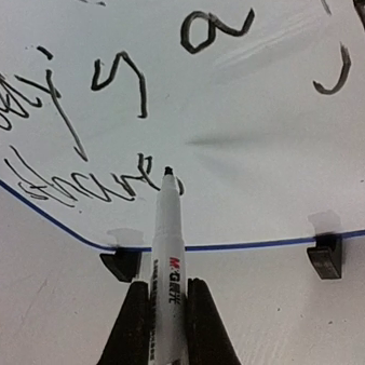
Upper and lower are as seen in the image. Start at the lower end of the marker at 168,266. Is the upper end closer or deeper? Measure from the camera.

Deeper.

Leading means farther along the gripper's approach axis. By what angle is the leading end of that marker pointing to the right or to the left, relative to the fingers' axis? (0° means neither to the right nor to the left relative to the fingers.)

Right by 1°.

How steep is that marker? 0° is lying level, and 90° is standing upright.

27°.

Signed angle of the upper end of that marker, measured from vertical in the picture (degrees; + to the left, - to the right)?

-1

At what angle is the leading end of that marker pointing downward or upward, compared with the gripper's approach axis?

Down by 1°.

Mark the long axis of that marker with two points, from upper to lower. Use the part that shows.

169,167 and 167,364

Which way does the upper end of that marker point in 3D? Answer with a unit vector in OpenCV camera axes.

(-0.02, -0.60, 0.80)

